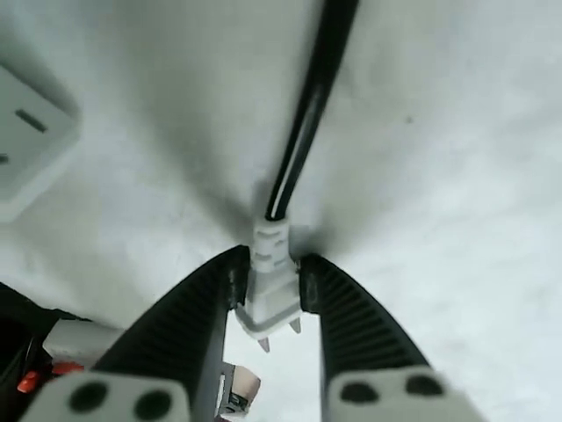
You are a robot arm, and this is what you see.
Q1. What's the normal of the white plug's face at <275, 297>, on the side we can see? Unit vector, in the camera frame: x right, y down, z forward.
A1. (0.28, 0.40, -0.87)

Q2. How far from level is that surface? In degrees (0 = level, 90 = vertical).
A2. 38°

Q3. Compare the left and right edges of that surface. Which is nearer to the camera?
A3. left

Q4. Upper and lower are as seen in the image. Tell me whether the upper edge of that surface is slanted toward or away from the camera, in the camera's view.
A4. toward

